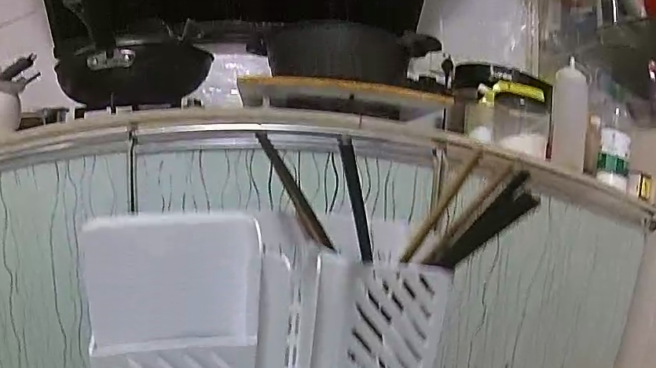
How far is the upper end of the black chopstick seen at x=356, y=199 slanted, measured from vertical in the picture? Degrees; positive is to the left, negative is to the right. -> 11
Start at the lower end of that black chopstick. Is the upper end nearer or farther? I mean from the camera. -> Nearer
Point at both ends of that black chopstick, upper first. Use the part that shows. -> x=343, y=136 and x=368, y=262
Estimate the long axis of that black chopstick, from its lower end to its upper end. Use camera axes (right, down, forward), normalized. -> x=-0.17, y=-0.83, z=-0.54
